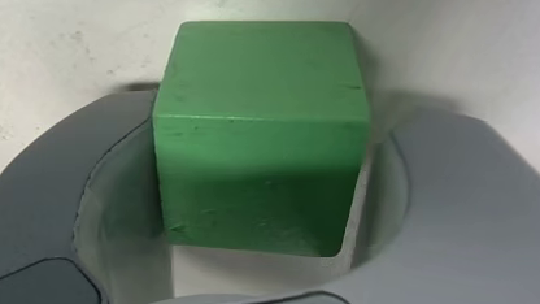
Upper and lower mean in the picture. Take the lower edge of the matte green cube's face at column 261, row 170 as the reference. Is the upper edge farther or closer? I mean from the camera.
Closer
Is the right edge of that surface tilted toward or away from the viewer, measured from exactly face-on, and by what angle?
2 deg toward the viewer
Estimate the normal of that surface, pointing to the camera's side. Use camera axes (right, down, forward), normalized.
[-0.01, 0.57, -0.82]
